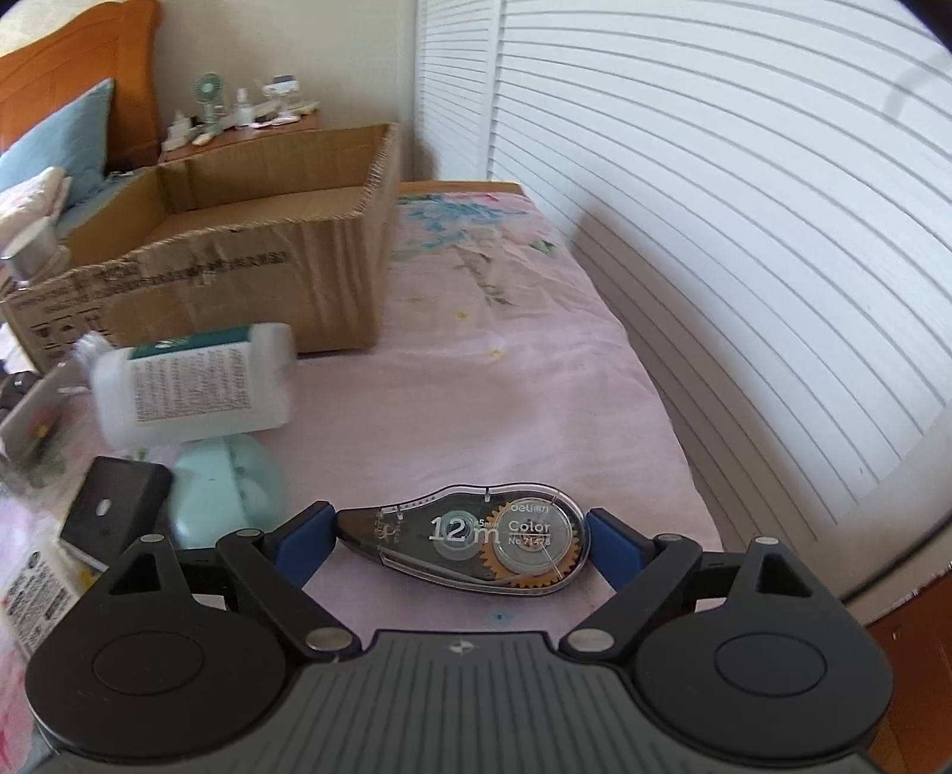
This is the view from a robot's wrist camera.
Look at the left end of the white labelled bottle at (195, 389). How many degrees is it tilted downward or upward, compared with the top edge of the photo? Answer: Down by 10 deg
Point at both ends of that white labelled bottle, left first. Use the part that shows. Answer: (94, 409) and (298, 372)
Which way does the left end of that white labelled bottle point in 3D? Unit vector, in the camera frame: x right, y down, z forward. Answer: (-0.95, 0.13, -0.27)
